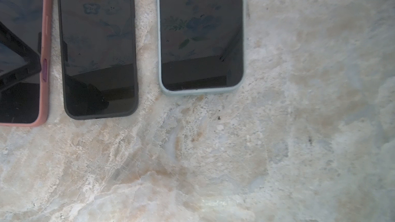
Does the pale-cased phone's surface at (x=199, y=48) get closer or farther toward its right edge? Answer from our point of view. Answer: farther
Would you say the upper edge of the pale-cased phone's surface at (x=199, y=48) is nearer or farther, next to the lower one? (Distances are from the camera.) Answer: farther
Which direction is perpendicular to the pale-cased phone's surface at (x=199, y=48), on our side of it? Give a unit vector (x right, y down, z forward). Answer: x=0.19, y=-0.17, z=-0.97
